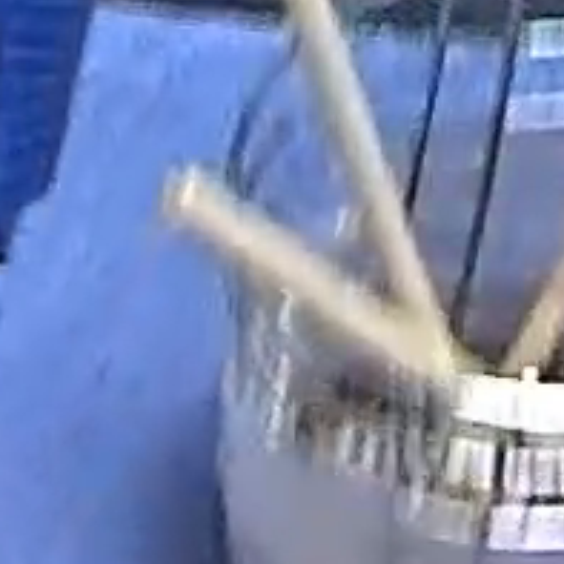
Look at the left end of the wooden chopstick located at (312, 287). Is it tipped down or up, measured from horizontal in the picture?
Up.
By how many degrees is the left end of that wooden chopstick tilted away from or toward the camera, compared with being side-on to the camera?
42° toward.
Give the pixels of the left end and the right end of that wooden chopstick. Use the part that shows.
(167, 181) and (462, 387)
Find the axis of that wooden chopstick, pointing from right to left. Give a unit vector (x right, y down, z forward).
(-0.61, -0.46, -0.65)
